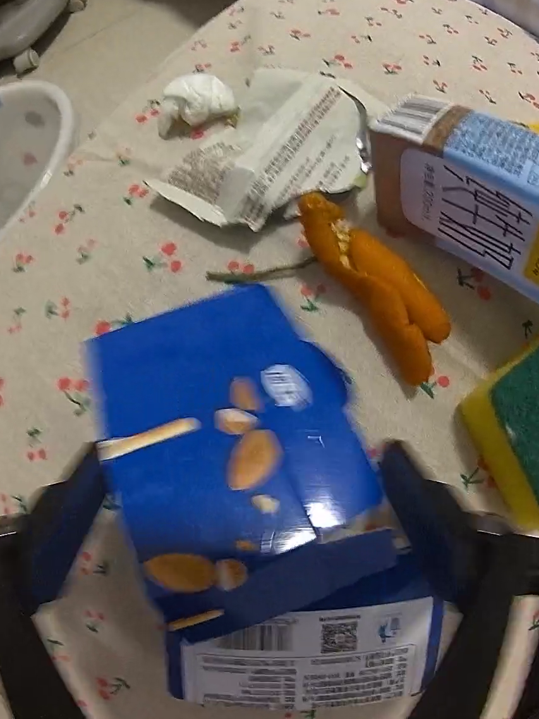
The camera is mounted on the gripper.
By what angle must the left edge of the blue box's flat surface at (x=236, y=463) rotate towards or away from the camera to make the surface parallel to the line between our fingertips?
turn it towards the camera by 2 degrees
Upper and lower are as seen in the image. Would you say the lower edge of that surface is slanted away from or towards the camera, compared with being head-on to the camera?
towards the camera
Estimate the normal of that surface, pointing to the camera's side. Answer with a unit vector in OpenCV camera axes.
x=0.01, y=-0.55, z=-0.83
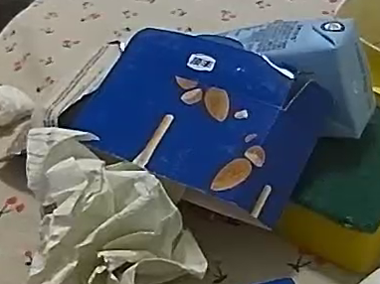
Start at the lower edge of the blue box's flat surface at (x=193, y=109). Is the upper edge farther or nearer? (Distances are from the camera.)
farther
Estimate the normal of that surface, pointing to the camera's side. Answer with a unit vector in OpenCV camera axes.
x=-0.27, y=-0.50, z=-0.83
